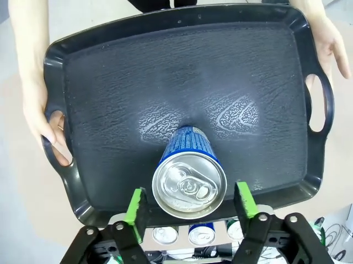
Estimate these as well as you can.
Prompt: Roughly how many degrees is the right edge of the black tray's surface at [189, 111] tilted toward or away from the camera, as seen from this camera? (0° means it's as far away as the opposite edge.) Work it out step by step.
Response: Normal (right, down, forward): [-0.06, 0.21, -0.98]
Result: 0°.

